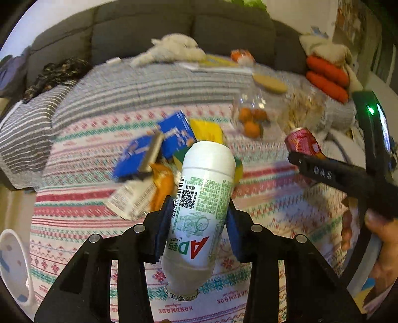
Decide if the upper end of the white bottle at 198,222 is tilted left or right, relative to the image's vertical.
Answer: right
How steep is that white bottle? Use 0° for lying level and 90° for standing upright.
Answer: 27 degrees
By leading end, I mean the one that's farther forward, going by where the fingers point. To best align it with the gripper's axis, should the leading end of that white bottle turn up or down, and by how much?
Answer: turn it down by 62 degrees
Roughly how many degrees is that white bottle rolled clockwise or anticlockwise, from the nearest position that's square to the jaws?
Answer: clockwise by 14 degrees
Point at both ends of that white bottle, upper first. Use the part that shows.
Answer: 216,142 and 178,300
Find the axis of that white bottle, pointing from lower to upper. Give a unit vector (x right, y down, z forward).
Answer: x=0.23, y=-0.95, z=0.22
